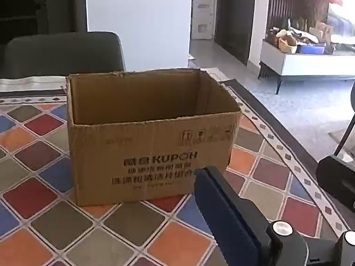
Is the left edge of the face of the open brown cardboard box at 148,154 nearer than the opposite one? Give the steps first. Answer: Normal (right, down, forward): (0.31, 0.59, -0.75)
Result: Yep
